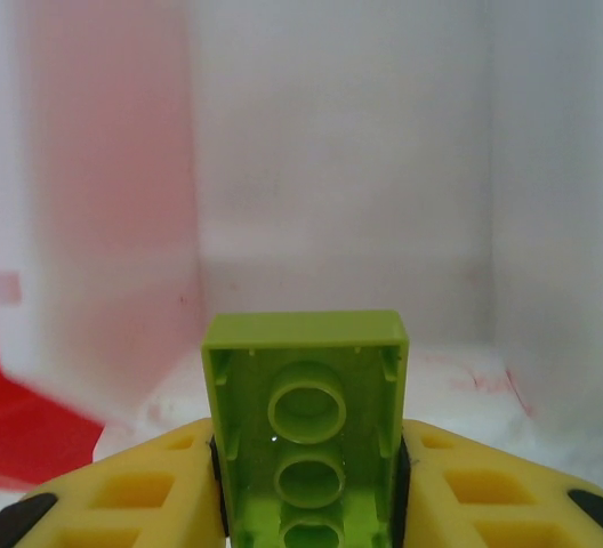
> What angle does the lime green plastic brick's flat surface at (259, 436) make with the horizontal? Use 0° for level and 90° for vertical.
10°
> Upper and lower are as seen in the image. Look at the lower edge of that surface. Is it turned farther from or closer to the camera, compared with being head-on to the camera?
farther from the camera
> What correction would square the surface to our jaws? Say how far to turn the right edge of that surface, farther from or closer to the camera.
turn it 2° farther from the camera
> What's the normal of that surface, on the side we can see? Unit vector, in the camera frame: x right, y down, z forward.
[-0.04, 0.25, -0.97]
